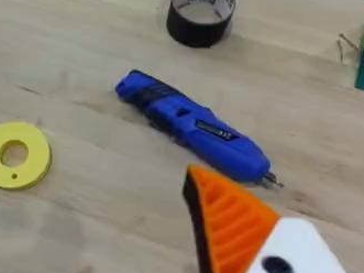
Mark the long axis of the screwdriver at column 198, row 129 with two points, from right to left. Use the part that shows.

column 280, row 188 and column 123, row 75

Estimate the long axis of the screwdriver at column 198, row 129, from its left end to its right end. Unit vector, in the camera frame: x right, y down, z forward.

(0.78, 0.60, -0.17)

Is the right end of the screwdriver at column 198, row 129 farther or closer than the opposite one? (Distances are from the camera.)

closer

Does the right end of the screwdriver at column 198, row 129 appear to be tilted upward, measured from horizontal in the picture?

no

